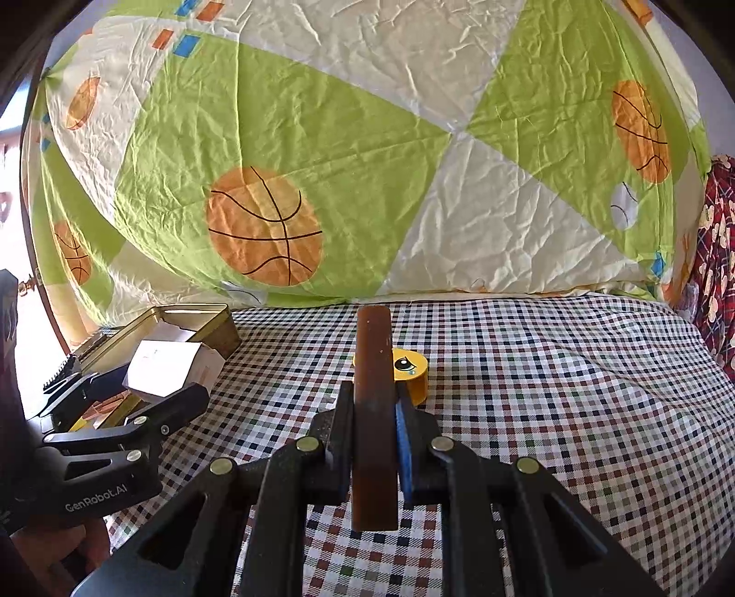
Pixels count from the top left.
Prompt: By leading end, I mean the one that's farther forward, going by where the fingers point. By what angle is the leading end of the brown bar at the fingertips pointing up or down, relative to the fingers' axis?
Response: 36° up.

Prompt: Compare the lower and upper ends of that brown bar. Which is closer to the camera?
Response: The lower end.

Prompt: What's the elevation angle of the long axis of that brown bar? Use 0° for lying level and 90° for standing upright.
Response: 21°.

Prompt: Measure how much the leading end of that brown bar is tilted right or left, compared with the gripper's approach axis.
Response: 1° right.

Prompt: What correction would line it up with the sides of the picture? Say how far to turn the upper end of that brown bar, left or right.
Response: Turn it 1° left.

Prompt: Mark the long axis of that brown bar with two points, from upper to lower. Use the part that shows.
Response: (376, 305) and (373, 531)

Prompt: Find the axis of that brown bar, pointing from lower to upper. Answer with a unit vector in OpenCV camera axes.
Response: [0.03, -0.73, 0.68]

